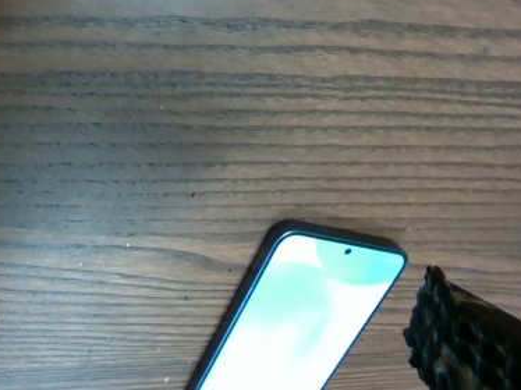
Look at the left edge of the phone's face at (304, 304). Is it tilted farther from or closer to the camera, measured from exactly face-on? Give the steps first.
Normal (right, down, forward): x=0.33, y=0.53, z=-0.78
Result: closer

